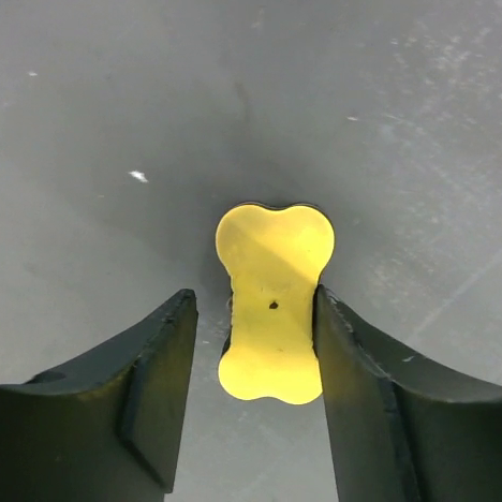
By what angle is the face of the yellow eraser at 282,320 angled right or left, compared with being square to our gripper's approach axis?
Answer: 3° left
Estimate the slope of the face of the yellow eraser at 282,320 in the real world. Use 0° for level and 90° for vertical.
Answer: 4°
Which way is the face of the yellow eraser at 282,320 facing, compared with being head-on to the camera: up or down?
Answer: down
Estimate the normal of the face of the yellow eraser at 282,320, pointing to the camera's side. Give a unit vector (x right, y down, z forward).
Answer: [-0.06, 0.26, -0.96]
